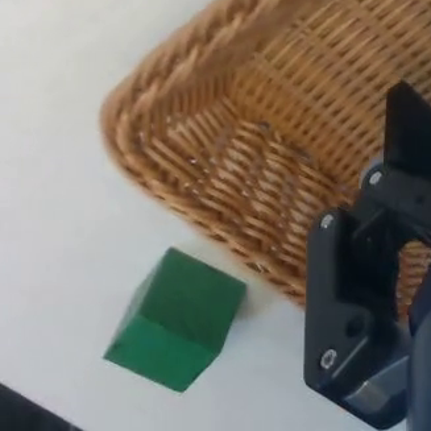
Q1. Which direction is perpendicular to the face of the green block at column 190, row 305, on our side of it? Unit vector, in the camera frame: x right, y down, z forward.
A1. [0.42, -0.53, -0.74]

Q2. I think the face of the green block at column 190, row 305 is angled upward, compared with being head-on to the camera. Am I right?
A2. yes

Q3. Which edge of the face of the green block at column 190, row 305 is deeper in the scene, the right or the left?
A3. right

